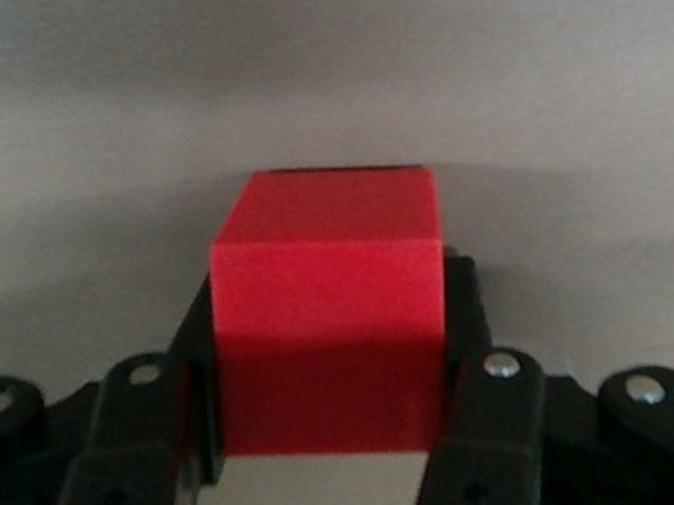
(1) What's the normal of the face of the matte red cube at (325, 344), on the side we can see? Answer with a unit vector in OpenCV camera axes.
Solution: (-0.08, 0.39, -0.92)
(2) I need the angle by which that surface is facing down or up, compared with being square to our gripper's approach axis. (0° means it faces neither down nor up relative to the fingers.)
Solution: Up by 1 degree.
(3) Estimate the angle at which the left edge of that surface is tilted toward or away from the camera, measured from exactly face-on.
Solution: Away from the camera by 6 degrees.
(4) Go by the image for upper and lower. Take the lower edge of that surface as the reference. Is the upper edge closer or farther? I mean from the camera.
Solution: Closer.
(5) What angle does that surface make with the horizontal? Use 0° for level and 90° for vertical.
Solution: 2 degrees.
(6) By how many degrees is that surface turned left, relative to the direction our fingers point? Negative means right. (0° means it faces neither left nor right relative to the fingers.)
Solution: 1
